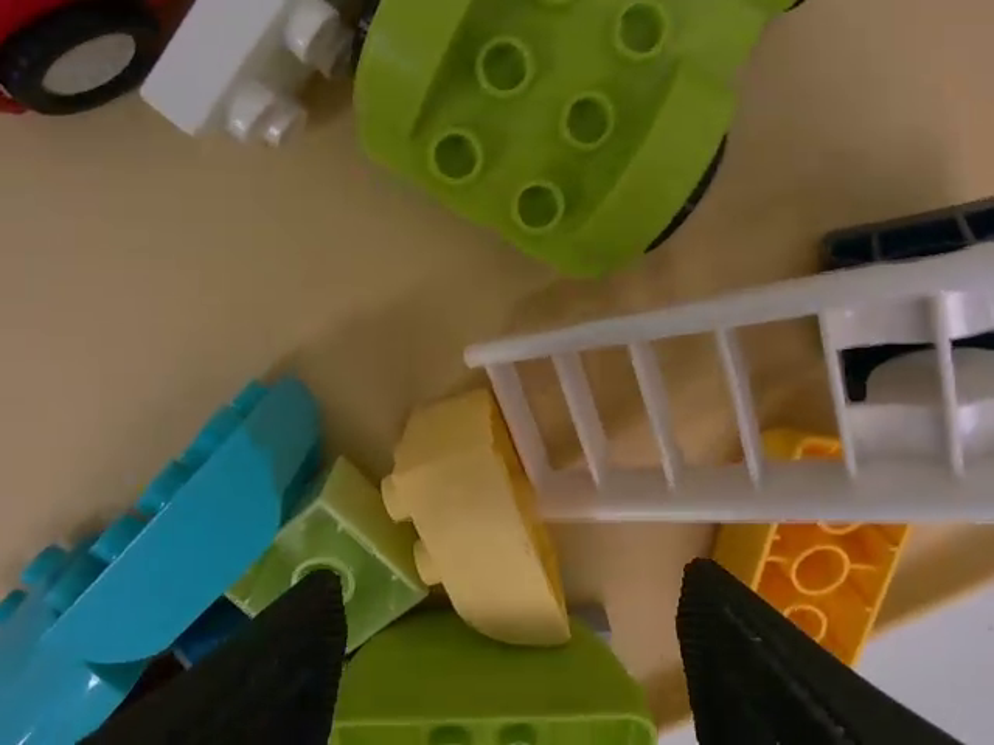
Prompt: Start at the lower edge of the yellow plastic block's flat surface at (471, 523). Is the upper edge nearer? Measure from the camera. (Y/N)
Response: Y

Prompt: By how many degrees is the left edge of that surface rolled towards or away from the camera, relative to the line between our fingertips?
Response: Away by 3°

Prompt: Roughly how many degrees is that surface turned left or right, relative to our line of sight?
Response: Left by 8°

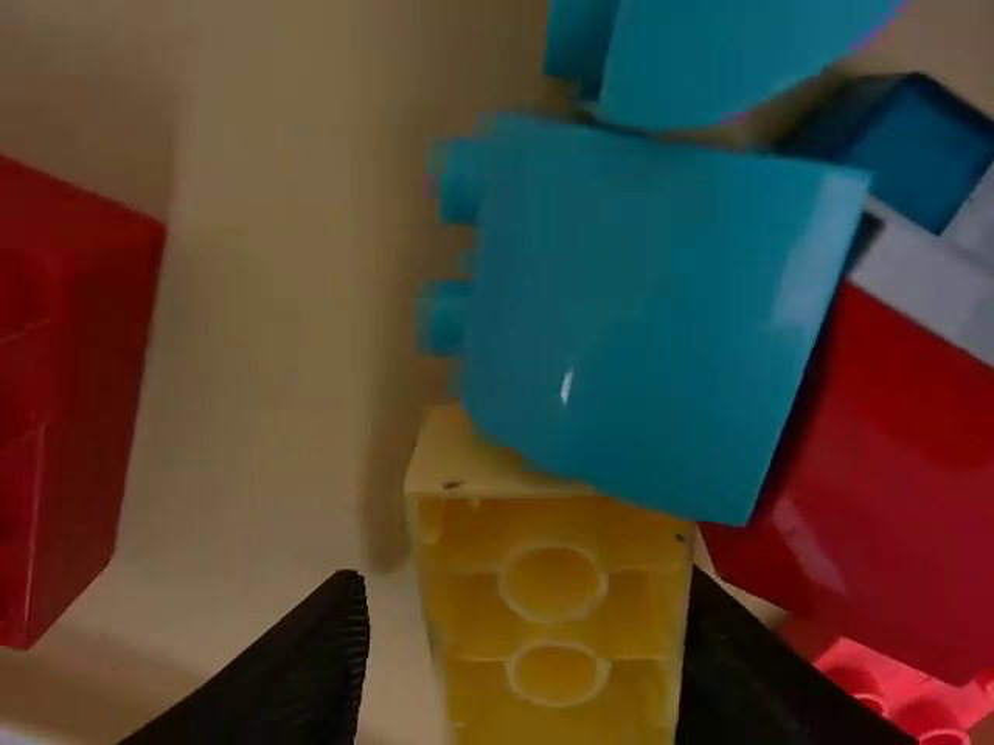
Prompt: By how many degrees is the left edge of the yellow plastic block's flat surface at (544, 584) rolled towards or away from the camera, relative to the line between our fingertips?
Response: Away by 4°

